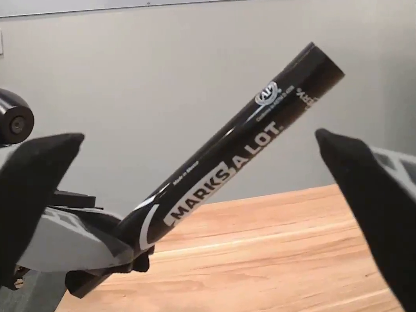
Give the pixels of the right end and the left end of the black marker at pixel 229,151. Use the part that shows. 328,57 and 123,247
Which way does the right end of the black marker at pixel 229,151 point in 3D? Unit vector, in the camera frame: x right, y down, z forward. [0.68, -0.63, -0.37]
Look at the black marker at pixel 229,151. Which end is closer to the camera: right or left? Right
